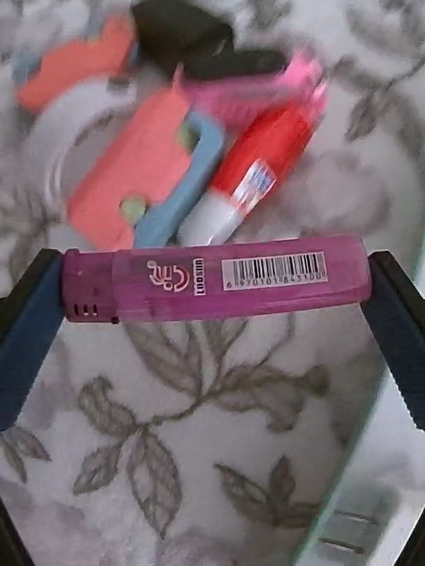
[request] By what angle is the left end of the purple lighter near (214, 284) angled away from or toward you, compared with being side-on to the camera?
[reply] Toward by 1°
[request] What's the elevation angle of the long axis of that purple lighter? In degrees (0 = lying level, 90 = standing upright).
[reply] 5°
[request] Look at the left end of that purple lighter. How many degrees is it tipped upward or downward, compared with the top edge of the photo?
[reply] Down by 4°
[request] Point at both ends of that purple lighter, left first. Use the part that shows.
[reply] (59, 288) and (368, 267)
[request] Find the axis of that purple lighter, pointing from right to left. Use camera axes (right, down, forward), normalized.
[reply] x=-1.00, y=0.07, z=-0.01
